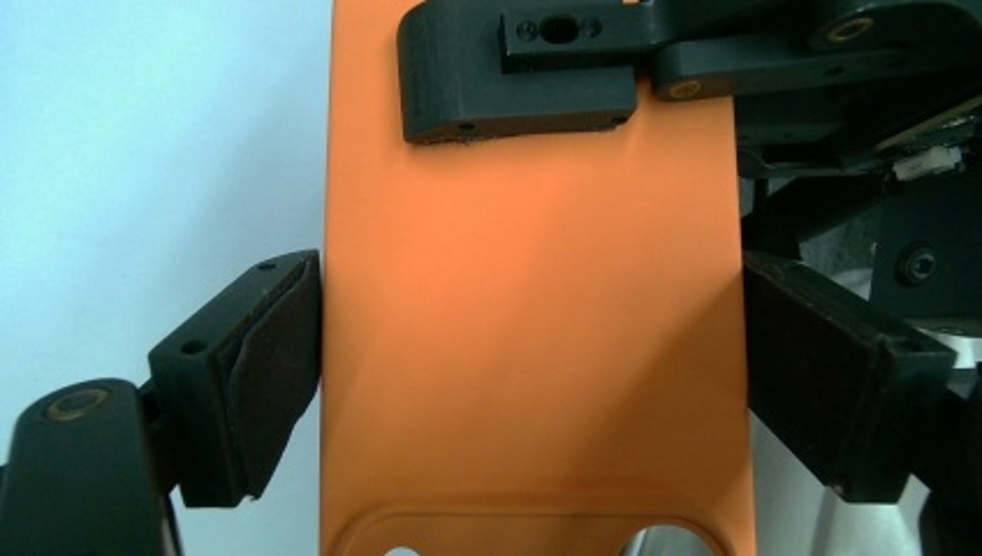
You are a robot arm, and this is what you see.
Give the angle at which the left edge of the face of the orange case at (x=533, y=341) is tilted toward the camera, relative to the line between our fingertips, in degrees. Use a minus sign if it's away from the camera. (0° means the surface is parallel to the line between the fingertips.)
-1
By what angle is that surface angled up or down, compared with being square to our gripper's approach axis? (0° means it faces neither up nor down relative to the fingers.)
16 degrees up
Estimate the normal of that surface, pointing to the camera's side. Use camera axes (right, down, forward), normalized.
(-0.02, 0.03, -1.00)
